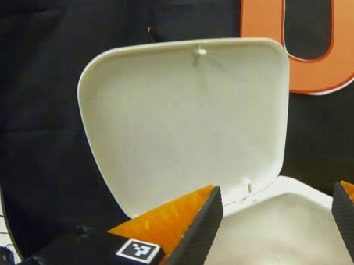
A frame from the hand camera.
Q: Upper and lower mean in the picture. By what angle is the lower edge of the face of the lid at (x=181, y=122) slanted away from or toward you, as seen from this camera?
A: 22 deg away from me
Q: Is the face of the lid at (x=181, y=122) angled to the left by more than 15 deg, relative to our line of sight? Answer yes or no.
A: No
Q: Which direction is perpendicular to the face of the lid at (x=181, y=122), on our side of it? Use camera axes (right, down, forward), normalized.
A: [0.37, 0.38, -0.85]
